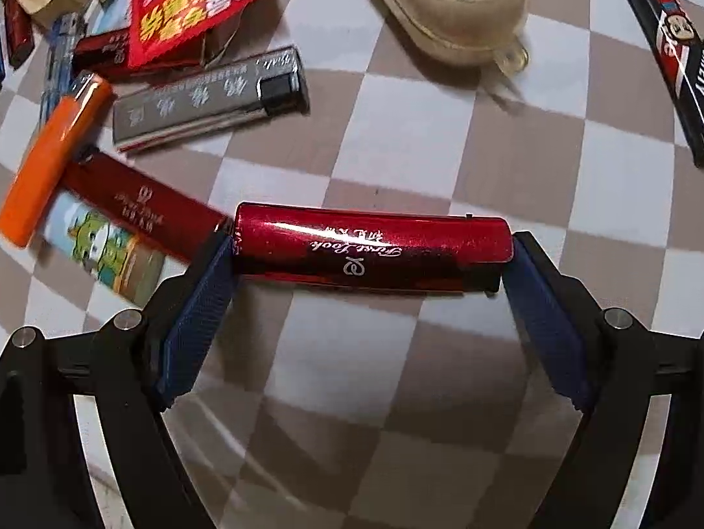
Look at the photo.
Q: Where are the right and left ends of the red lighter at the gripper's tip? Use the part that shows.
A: (512, 257) and (233, 235)
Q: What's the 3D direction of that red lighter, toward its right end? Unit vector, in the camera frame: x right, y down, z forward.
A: [0.99, 0.09, -0.07]
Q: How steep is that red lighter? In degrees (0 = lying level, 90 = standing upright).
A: 4°.
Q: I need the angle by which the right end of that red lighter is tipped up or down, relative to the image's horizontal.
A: 4° down.
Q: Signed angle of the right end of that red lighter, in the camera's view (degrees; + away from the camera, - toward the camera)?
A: -2
